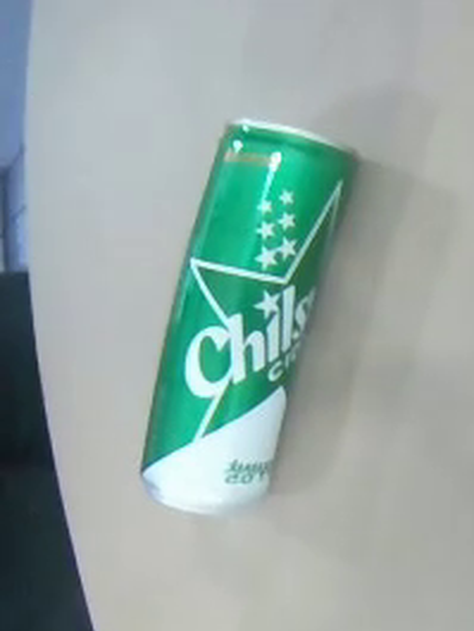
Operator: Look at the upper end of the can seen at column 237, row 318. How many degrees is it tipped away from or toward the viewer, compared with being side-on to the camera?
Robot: 4° toward the viewer
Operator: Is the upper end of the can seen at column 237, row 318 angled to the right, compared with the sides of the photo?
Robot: Yes
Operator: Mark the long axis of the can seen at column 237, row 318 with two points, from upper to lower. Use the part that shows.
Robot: column 282, row 126 and column 211, row 513
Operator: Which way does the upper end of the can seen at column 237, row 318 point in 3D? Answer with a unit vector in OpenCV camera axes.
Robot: (0.15, -0.99, -0.06)
